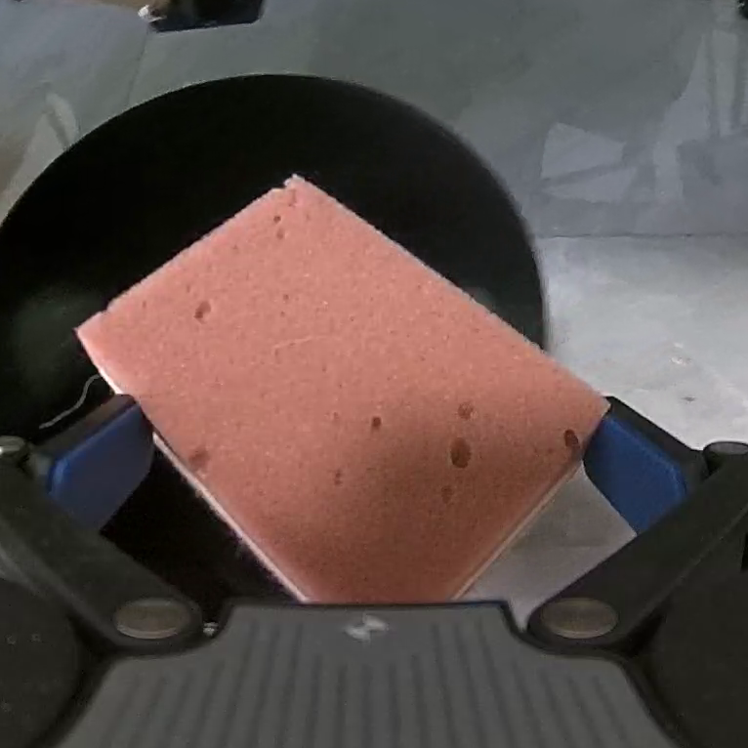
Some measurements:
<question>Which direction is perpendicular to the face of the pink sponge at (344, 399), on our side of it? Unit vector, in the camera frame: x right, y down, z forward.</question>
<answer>[-0.01, -0.53, -0.85]</answer>
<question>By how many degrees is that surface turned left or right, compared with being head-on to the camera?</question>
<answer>left by 3°</answer>
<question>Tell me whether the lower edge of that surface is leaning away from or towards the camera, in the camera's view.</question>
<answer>towards</answer>
